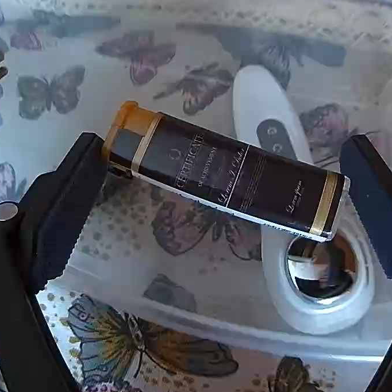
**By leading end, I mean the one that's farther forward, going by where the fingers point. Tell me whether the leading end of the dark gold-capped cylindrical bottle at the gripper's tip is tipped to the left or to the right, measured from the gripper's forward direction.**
Left

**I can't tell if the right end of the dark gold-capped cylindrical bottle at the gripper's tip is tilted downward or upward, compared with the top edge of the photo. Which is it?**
Down

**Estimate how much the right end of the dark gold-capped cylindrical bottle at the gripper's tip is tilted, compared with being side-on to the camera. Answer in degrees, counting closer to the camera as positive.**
6

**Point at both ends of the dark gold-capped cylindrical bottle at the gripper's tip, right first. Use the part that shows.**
(341, 211) and (109, 128)

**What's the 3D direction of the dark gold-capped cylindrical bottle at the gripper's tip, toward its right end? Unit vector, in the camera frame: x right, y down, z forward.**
[0.92, 0.37, -0.14]

